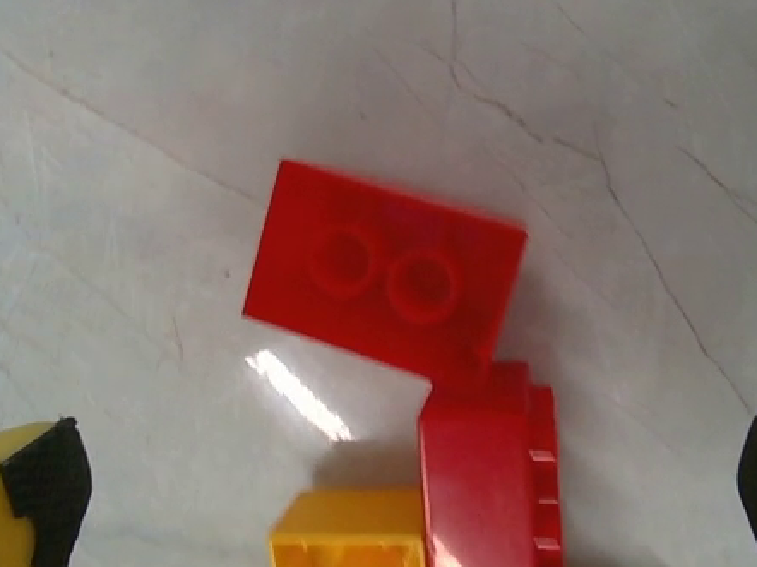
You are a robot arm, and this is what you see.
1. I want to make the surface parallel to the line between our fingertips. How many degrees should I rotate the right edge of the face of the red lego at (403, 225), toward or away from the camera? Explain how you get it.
Normal (right, down, forward): x=-0.18, y=0.16, z=-0.97
Line between the fingertips: x=1.00, y=-0.01, z=-0.05
Result: Turn it away from the camera by 8 deg
